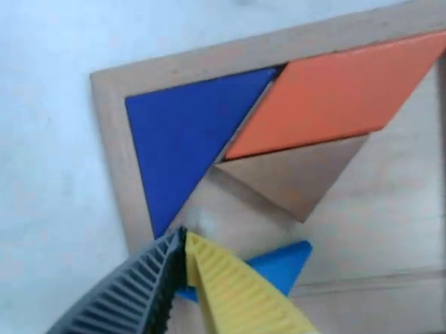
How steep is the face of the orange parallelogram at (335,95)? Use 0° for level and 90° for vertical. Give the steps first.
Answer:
Normal (right, down, forward): [-0.02, 0.11, -0.99]
Up: [-0.03, 0.12, -0.99]
Result: 1°
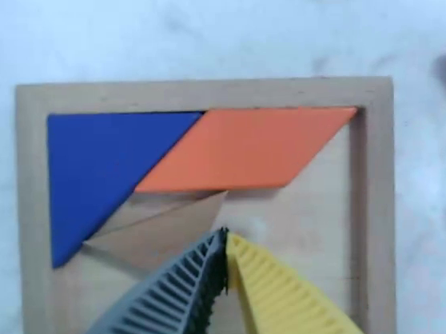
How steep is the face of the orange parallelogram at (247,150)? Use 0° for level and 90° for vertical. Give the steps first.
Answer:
Normal (right, down, forward): [-0.01, -0.03, -1.00]
Up: [-0.02, -0.04, -1.00]
Result: 0°
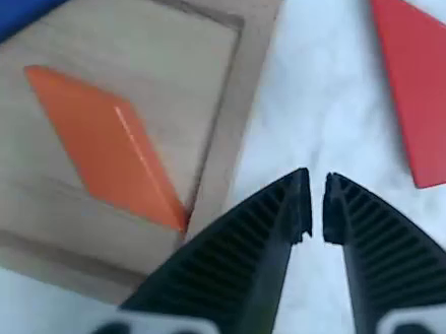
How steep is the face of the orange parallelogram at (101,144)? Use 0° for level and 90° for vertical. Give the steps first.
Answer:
Normal (right, down, forward): [-0.39, 0.33, -0.86]
Up: [-0.30, 0.29, -0.91]
Result: 6°
